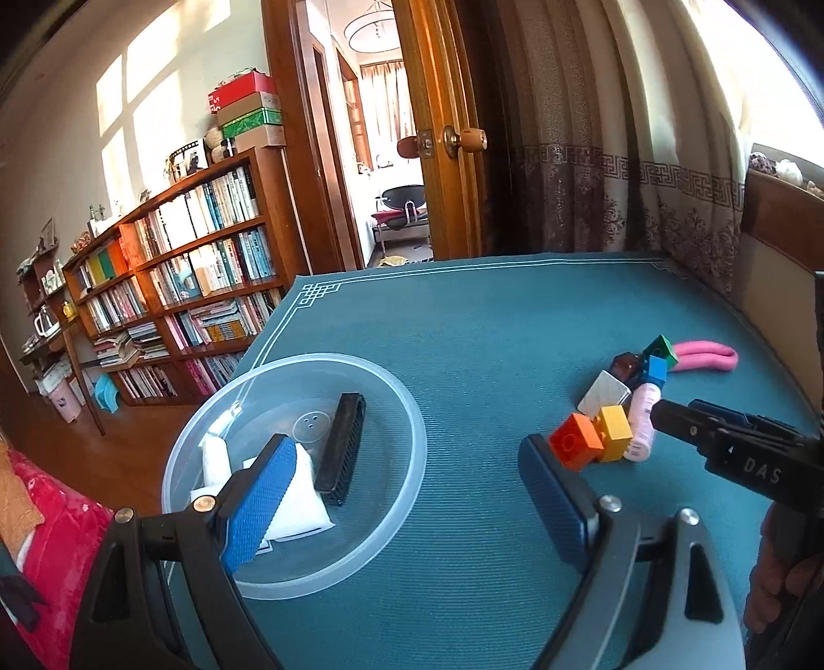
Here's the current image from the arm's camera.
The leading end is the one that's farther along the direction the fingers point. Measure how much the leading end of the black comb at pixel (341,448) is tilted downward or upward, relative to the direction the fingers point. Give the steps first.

Ends: upper (354,392); lower (329,504)
Axis, lower to upper (right, down, forward): (0.03, -0.54, 0.84)
Fingers: (-0.03, -0.21, 0.98)
Result: up by 21°

